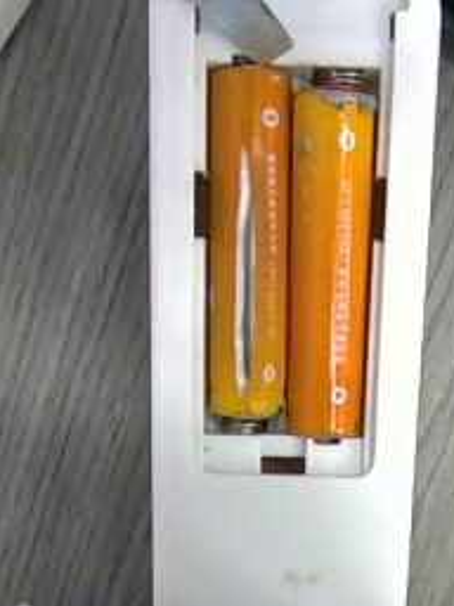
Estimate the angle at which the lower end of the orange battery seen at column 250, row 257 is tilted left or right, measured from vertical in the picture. 0 degrees
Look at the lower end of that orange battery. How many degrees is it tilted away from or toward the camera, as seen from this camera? toward the camera by 5 degrees
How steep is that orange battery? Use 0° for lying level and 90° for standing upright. 1 degree
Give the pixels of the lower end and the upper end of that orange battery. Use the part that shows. column 249, row 432 and column 250, row 63
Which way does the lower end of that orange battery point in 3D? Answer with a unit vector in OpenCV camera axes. x=-0.01, y=1.00, z=-0.04
